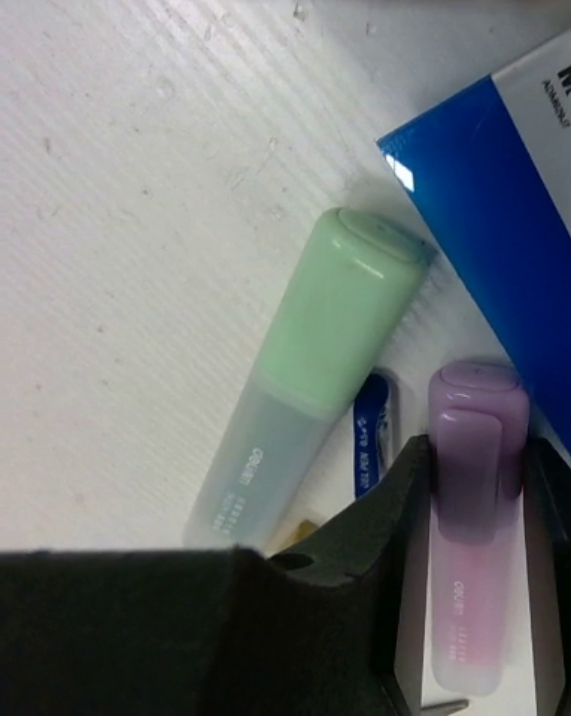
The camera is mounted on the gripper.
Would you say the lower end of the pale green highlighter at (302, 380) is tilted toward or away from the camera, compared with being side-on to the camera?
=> Away from the camera
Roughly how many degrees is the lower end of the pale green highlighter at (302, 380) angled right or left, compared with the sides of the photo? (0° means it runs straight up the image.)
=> 26 deg left
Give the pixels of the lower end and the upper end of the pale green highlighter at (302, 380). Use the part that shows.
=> (215, 555) and (382, 220)
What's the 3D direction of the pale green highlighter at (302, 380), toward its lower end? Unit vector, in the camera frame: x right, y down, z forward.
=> x=-0.31, y=0.71, z=0.63
